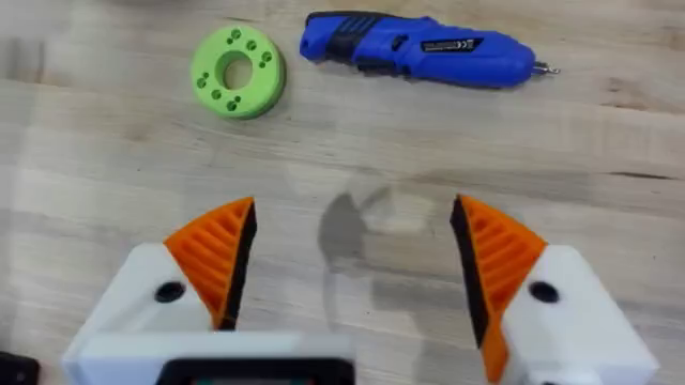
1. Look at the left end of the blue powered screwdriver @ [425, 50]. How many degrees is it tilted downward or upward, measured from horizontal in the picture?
upward by 10 deg
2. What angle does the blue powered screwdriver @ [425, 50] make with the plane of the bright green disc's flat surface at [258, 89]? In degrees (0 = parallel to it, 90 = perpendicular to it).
2 deg
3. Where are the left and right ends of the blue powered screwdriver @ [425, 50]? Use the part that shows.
[301, 29] and [558, 72]
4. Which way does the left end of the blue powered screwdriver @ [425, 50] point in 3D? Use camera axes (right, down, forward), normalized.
[-0.96, -0.22, 0.17]
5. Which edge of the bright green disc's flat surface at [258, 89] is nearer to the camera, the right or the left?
the right edge
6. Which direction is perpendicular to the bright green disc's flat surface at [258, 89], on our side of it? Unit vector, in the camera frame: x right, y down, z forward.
[-0.14, -0.01, -0.99]
